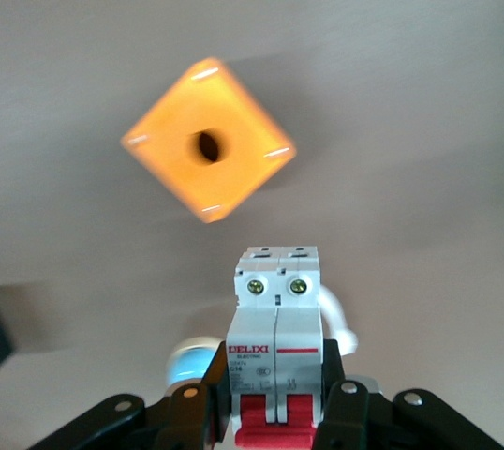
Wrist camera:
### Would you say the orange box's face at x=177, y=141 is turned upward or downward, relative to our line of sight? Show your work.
Normal (right, down, forward): x=-0.07, y=0.38, z=-0.92
Result: Down

